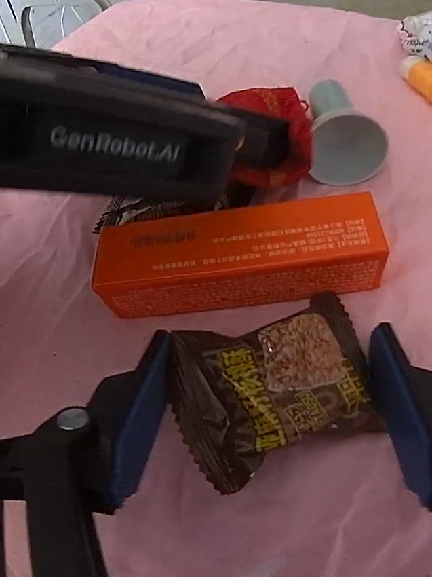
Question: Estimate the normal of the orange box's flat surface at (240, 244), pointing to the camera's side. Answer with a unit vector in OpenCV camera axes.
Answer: [-0.20, -0.45, -0.87]

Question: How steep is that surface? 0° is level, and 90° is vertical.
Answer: 2°

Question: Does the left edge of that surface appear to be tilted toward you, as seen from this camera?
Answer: nope

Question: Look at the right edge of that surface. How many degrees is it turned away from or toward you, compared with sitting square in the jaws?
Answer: toward by 5°

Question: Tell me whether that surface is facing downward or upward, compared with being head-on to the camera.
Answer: up

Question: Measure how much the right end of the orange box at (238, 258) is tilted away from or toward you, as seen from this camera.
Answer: toward by 7°

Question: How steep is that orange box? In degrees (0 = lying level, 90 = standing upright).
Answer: 1°

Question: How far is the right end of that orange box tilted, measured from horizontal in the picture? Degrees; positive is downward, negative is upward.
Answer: -9

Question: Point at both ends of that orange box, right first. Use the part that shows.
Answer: (386, 235) and (91, 280)

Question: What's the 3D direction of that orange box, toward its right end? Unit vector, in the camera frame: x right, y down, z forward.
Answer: [0.98, -0.14, -0.17]

